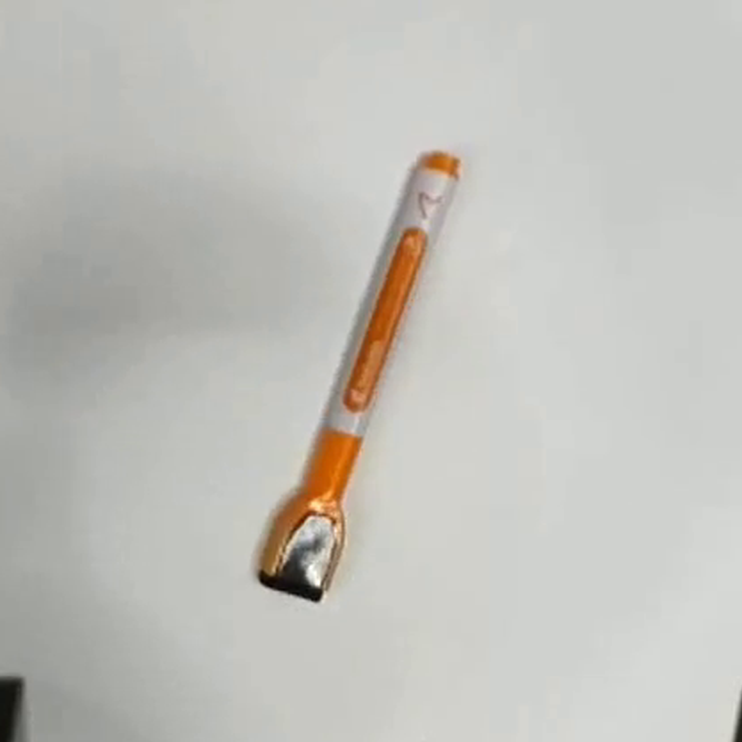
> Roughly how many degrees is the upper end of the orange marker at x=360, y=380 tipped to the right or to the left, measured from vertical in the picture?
19° to the right
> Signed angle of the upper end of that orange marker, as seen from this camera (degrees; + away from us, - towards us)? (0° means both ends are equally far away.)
-1
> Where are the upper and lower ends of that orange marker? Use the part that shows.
x=441, y=152 and x=285, y=593
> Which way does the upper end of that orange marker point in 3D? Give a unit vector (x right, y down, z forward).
(0.32, -0.95, -0.01)
